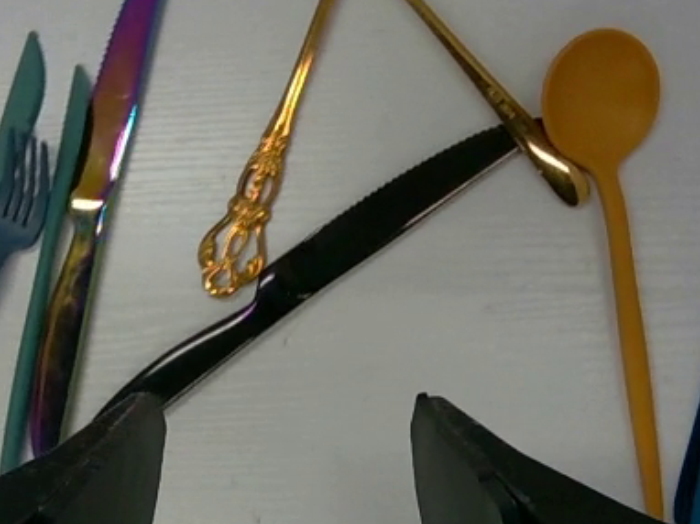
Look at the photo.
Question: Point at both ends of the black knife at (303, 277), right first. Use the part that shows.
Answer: (504, 127) and (108, 424)

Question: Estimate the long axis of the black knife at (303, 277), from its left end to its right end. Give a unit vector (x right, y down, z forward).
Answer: (0.80, -0.60, -0.03)

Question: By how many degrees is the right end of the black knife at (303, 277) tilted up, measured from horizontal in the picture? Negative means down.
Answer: 37

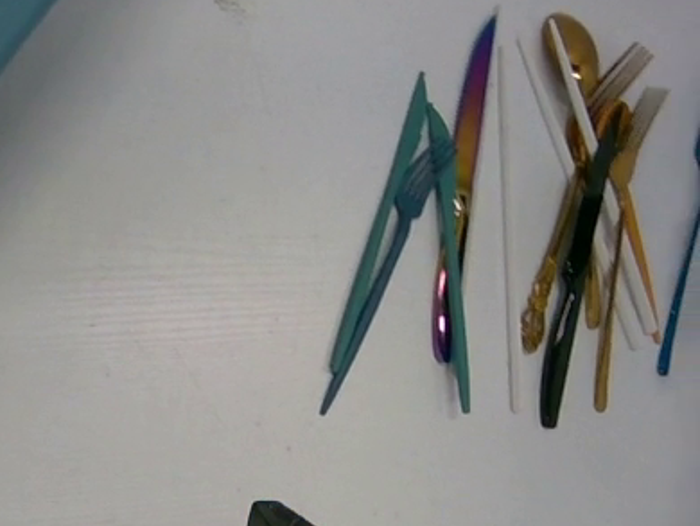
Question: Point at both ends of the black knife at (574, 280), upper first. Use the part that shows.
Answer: (610, 116) and (542, 427)

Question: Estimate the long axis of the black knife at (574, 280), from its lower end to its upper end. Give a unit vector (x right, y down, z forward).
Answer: (0.15, -0.97, 0.19)

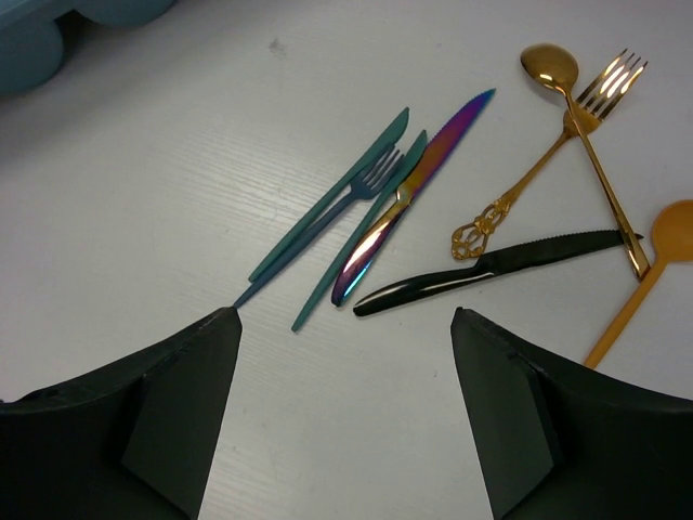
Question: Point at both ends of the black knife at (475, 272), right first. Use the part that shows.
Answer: (619, 230) and (353, 307)

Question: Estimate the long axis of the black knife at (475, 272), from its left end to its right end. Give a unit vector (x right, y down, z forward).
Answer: (0.96, -0.28, -0.01)

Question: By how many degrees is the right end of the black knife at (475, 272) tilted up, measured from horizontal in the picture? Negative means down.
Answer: 16

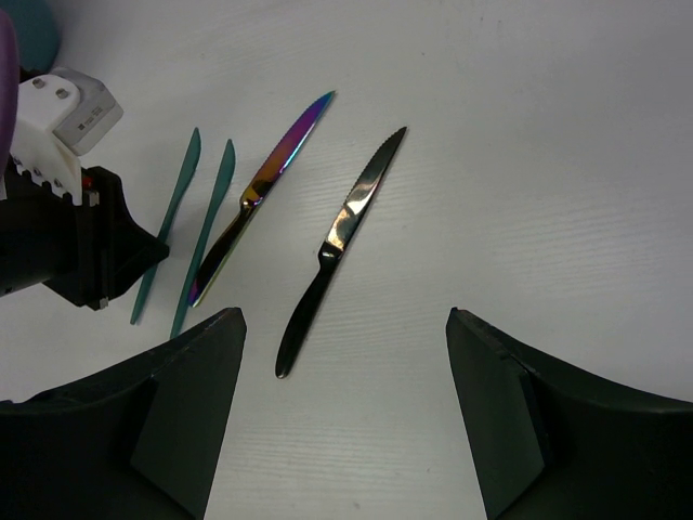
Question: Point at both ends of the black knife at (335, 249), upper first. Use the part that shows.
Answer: (397, 123) and (274, 375)

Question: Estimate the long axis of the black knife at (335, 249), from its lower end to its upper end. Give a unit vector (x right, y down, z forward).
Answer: (0.44, -0.89, -0.10)

